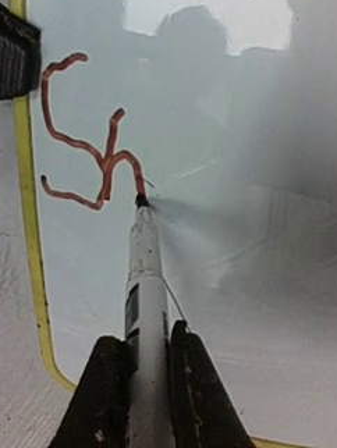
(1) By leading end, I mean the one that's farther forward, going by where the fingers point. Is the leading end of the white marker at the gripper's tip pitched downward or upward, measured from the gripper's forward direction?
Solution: Down.
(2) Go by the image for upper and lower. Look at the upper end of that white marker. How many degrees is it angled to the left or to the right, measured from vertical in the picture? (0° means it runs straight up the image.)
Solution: Left by 1 deg.
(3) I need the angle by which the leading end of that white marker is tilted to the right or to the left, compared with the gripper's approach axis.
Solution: Left by 1 deg.
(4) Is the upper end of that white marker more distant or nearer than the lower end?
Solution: More distant.
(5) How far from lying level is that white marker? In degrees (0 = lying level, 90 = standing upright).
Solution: 35 deg.
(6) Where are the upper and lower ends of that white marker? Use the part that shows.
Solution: 144,196 and 150,447
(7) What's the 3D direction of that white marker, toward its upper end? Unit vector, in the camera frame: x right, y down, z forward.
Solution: x=-0.06, y=-0.52, z=0.85
